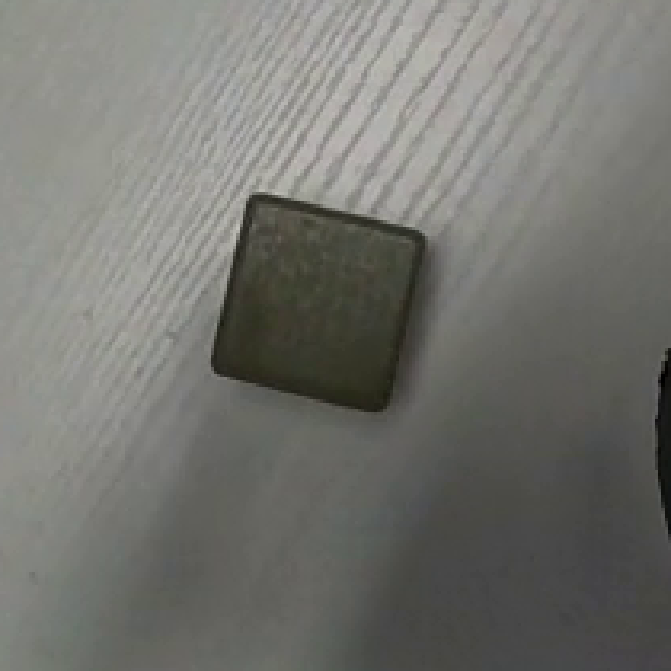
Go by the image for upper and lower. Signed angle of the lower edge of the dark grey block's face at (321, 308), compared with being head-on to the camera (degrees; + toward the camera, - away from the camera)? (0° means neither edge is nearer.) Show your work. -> Normal (right, down, forward): [-0.08, 0.07, -0.99]
Result: -3
